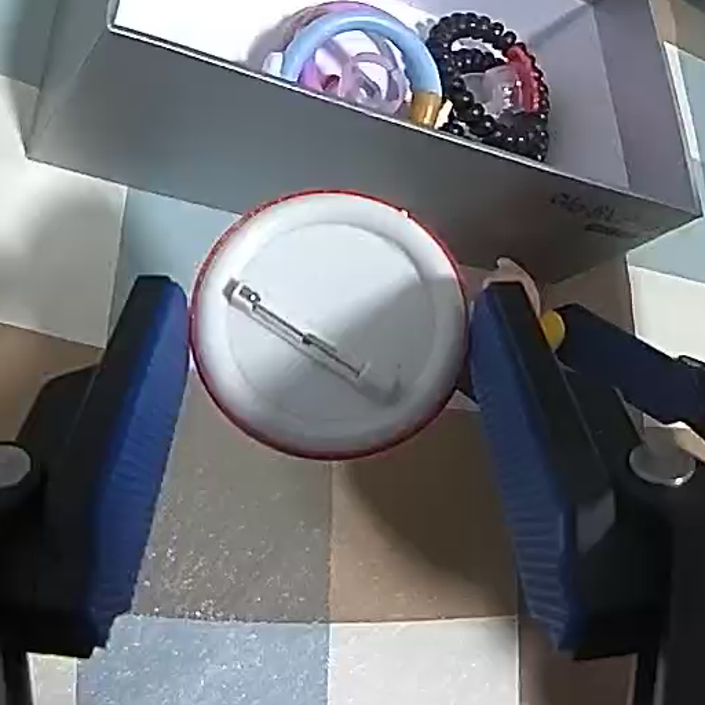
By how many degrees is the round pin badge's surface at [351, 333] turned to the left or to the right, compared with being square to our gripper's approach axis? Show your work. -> Normal (right, down, forward): [0.10, -0.17, -0.98]
Fingers: [-0.04, -0.54, 0.84]
Result: right by 4 deg
